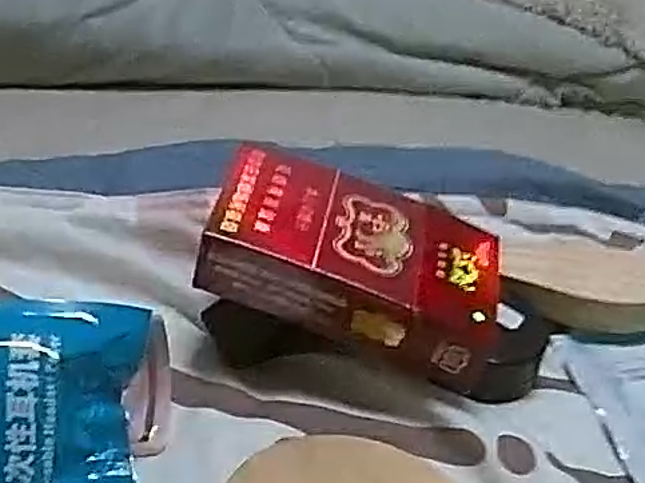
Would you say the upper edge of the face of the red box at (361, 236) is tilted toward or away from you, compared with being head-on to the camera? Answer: Away
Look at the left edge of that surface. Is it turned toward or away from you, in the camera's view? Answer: Toward
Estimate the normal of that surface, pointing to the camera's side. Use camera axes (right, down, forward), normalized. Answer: x=0.27, y=-0.73, z=-0.63
